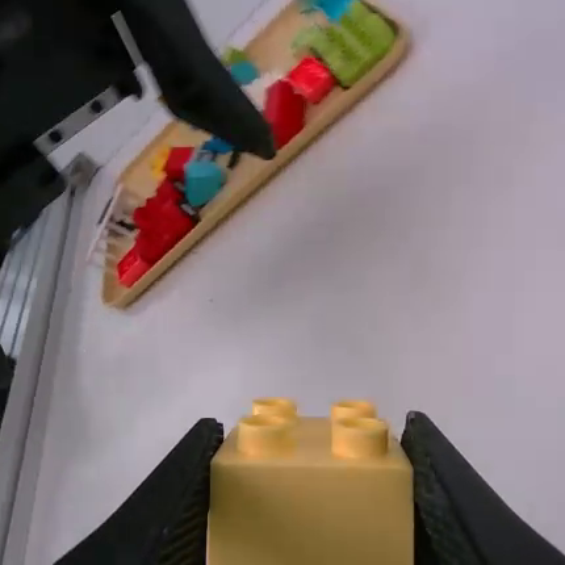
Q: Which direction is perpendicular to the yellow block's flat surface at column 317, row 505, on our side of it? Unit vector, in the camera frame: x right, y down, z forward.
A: x=-0.08, y=0.08, z=-0.99
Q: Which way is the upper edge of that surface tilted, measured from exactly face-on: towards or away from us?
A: Towards
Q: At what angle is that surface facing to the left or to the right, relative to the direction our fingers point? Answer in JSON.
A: {"direction": "left", "degrees": 1}
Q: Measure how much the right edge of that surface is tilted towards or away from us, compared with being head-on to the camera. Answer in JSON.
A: {"direction": "towards", "degrees": 1}
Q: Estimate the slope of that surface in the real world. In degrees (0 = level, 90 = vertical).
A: 52 deg
